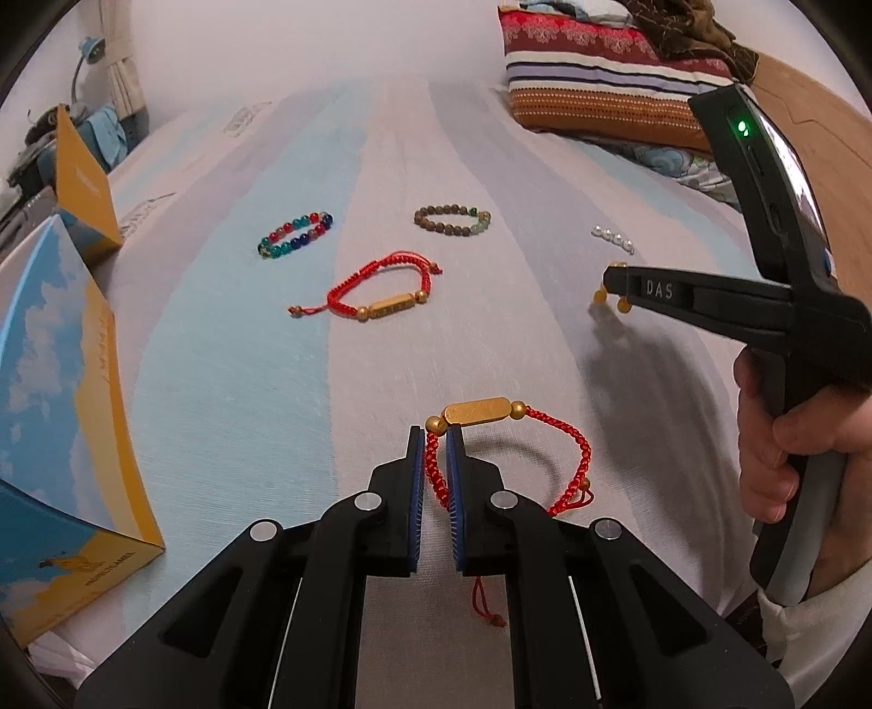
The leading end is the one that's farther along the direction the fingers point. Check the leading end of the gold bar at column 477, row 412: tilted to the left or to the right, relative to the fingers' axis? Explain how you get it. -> Ends: right column 511, row 408; left column 442, row 416
Axis, left to right (right, down, forward): x=0.96, y=-0.05, z=0.28
Fingers: x=-0.02, y=-0.25, z=0.97
Result: To the right
